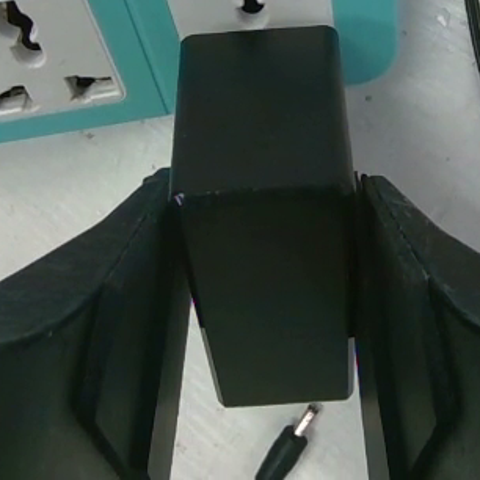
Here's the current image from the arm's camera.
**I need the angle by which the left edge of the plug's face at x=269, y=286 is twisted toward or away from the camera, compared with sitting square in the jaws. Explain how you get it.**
Normal (right, down, forward): (-0.02, 0.71, -0.70)
Line between the fingertips: (1.00, 0.01, -0.06)
Result: 1 deg toward

